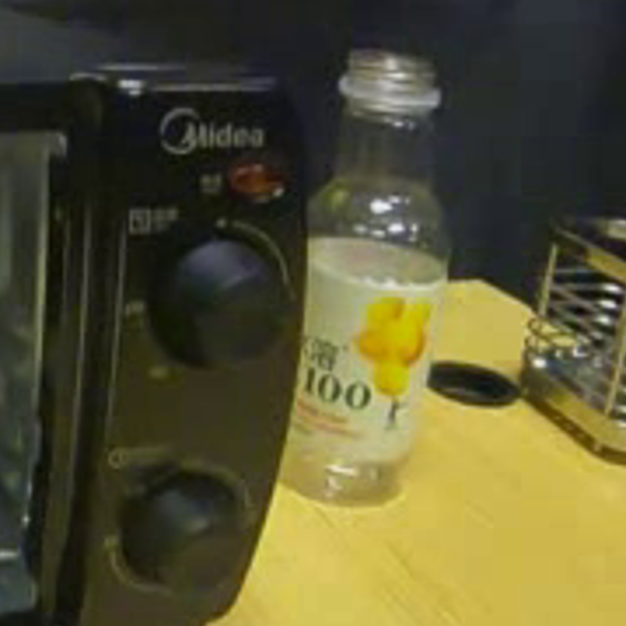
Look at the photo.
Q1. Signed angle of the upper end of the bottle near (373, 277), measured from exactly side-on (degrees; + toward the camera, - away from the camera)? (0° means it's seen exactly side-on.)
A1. 7

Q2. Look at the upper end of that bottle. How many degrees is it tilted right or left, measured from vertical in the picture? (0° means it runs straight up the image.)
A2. 4 degrees right

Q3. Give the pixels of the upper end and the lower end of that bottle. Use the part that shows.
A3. (378, 47) and (343, 506)

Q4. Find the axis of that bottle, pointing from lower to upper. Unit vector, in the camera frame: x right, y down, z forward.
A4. x=0.10, y=-0.98, z=-0.16

